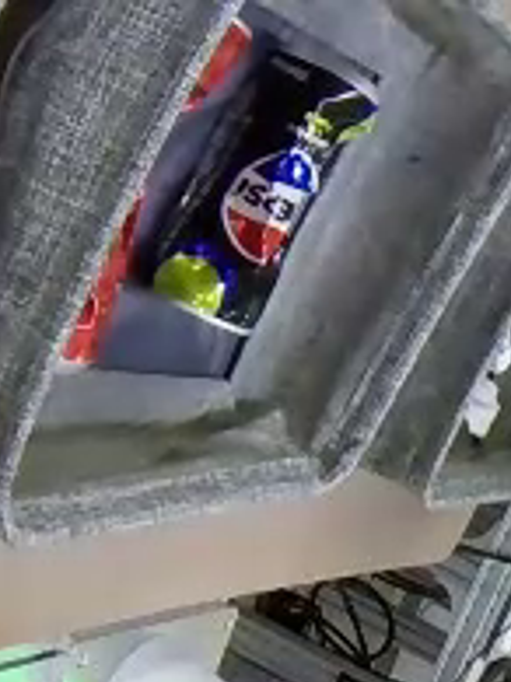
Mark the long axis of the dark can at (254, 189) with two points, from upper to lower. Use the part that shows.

(327, 68) and (187, 313)

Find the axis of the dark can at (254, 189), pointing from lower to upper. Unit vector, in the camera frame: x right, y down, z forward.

(0.44, -0.90, -0.05)

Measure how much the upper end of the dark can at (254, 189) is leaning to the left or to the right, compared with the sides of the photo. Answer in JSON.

{"direction": "right", "degrees": 30}

